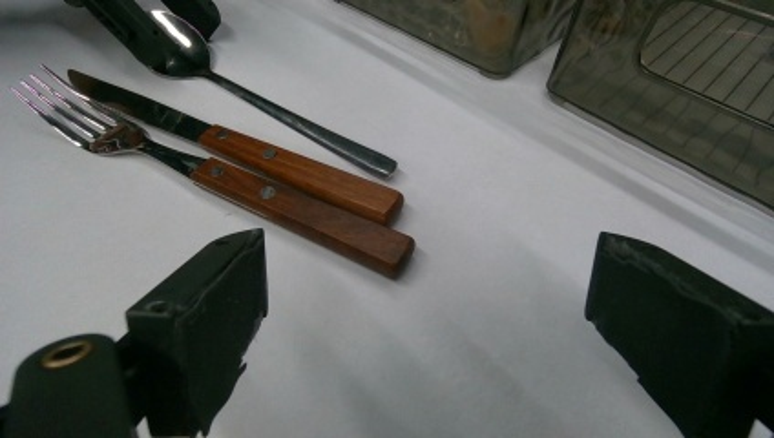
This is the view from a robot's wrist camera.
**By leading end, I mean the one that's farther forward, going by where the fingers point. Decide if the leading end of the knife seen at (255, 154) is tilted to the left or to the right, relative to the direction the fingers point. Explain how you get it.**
Ends: left (65, 77); right (398, 212)
Axis, right to left (right, down, forward): x=-0.87, y=-0.36, z=0.32
Fingers: x=0.00, y=-0.31, z=0.95
Result: Left

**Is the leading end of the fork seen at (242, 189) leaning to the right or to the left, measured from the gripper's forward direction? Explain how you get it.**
Ends: left (10, 91); right (409, 260)
Axis, right to left (right, down, forward): x=-0.88, y=-0.35, z=0.32
Fingers: x=0.00, y=-0.31, z=0.95
Result: Left

